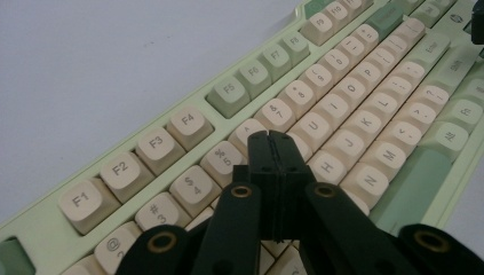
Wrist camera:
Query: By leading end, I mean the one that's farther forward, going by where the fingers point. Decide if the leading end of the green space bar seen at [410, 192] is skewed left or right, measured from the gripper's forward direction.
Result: Right.
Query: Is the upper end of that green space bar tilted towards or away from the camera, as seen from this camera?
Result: Away.
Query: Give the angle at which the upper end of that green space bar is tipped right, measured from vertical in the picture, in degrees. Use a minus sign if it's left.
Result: 37
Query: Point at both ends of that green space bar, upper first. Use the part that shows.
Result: [440, 153] and [382, 230]
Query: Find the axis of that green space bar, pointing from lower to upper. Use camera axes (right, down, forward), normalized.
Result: [0.75, -0.55, 0.38]
